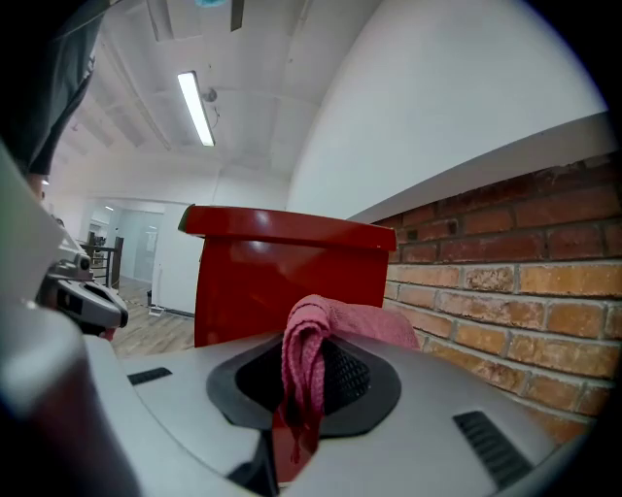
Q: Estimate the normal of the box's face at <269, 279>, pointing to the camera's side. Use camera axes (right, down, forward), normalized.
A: (0.26, -0.07, -0.96)
